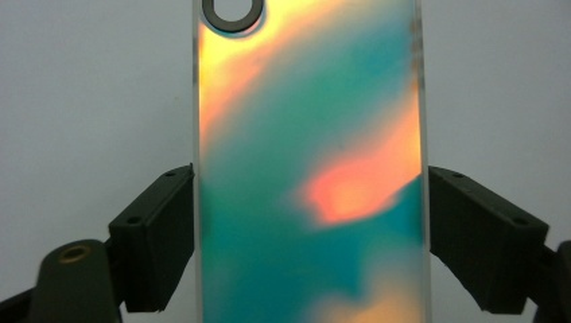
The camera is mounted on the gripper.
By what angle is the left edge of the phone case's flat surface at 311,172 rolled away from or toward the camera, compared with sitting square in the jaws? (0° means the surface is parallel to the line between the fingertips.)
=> 3° toward the camera.
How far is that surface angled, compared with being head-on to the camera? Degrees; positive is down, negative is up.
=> 4
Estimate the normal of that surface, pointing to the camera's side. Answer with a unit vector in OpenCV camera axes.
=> x=0.05, y=0.02, z=-1.00
